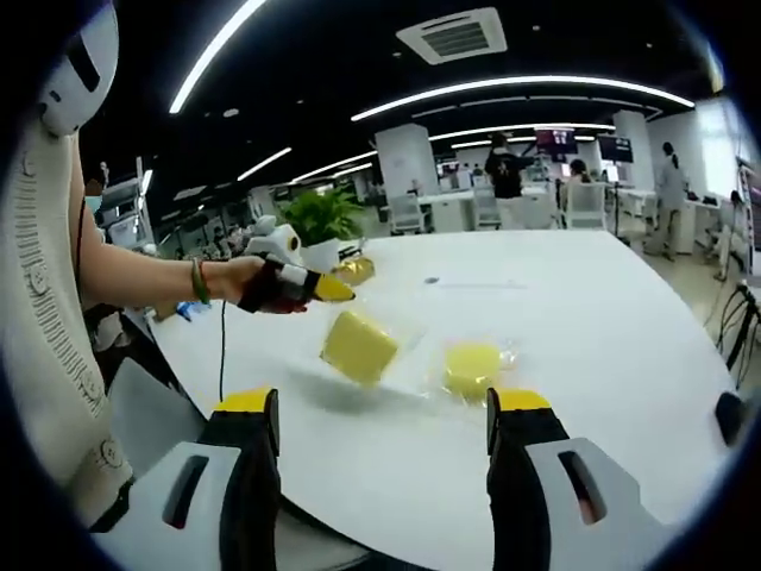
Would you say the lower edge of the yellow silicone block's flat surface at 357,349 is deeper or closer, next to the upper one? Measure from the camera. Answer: deeper
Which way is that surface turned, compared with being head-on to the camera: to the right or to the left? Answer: to the left
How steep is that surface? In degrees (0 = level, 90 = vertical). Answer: 74 degrees
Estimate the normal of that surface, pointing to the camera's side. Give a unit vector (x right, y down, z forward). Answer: [-0.17, 0.13, -0.98]
